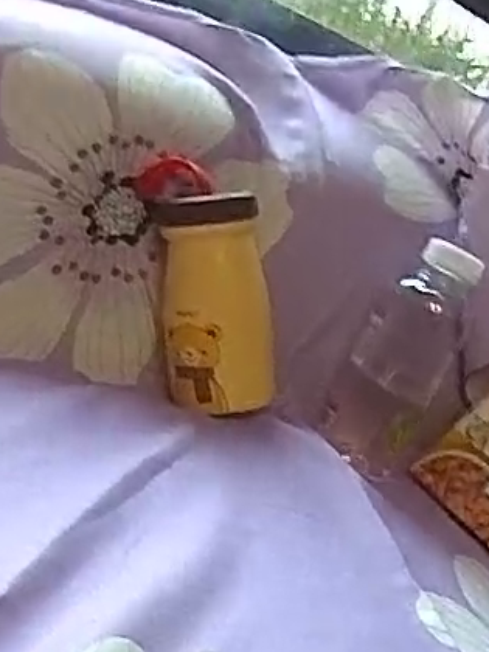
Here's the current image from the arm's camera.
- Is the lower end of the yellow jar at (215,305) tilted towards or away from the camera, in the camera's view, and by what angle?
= 3° away
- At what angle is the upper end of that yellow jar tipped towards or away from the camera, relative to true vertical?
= 14° away
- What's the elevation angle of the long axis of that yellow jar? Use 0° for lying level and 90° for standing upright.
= 59°
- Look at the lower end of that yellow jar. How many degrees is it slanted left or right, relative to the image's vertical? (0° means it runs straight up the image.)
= 2° right
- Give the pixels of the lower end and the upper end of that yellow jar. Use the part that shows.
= (218,417) and (212,194)
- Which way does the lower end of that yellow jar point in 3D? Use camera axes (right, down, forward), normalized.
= (0.03, 1.00, 0.07)
